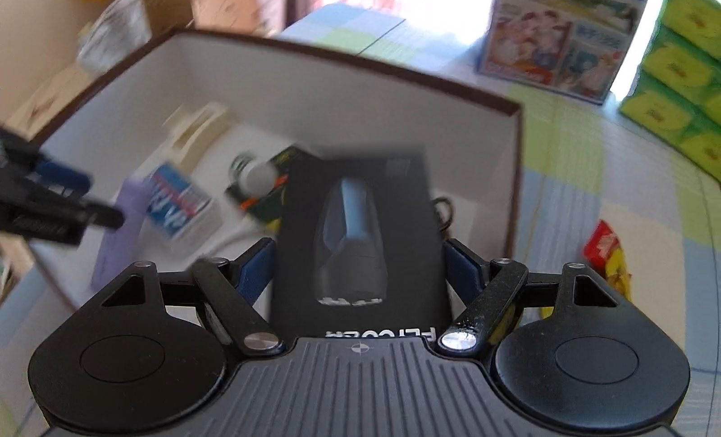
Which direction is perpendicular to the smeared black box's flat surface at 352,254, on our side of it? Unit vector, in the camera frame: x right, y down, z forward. [0.04, -0.46, -0.88]
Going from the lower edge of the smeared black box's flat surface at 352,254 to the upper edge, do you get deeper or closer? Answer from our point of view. Deeper.
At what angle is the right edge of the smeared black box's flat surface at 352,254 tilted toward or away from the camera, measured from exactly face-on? 1 degree away from the camera.
